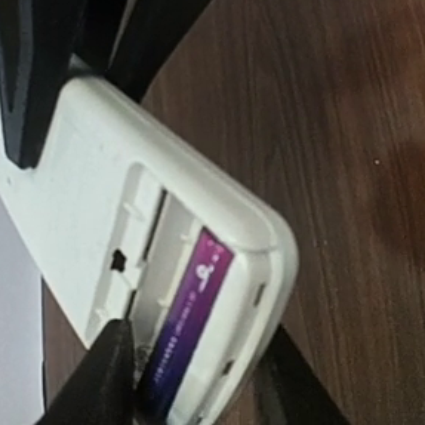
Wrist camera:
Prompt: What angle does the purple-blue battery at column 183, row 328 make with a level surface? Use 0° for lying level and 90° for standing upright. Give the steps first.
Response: Ends: upper column 219, row 235; lower column 145, row 420
Axis, lower to upper (right, down, forward): (0.30, -0.86, -0.41)
Up: (-0.76, -0.05, -0.65)
Result: 5°

